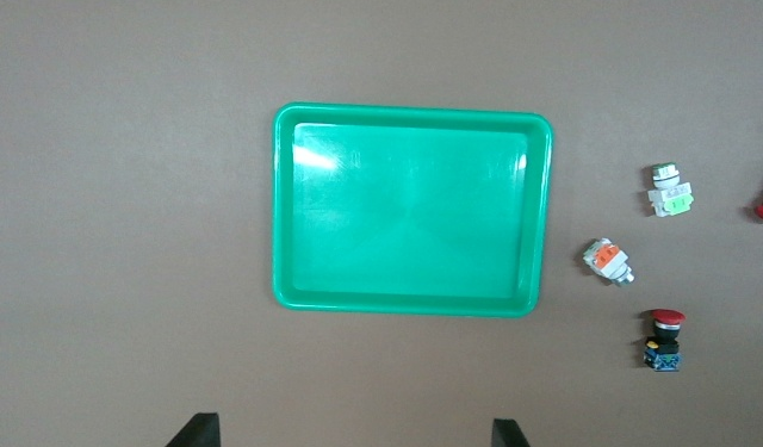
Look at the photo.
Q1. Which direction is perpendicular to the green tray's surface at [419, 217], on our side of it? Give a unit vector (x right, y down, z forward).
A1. [0.01, 0.08, -1.00]

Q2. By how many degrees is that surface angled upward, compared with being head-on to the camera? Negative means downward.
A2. -4

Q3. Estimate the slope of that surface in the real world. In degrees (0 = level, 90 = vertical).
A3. 0°

